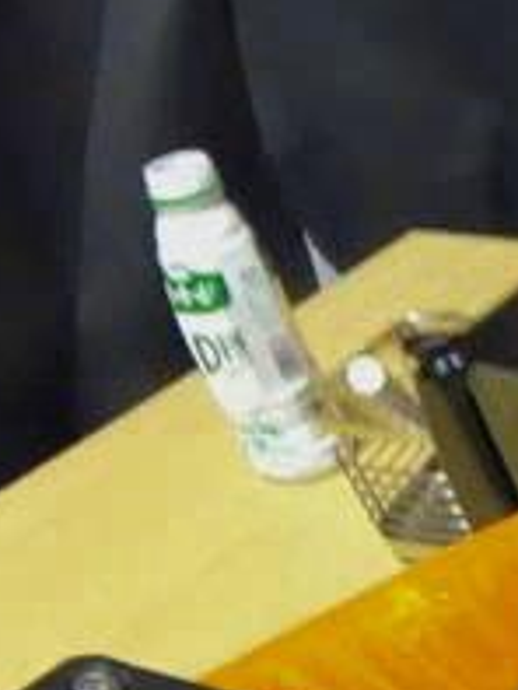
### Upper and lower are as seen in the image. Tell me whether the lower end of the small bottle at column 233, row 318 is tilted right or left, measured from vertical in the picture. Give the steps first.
Ends: lower column 305, row 480; upper column 175, row 152
Result: right

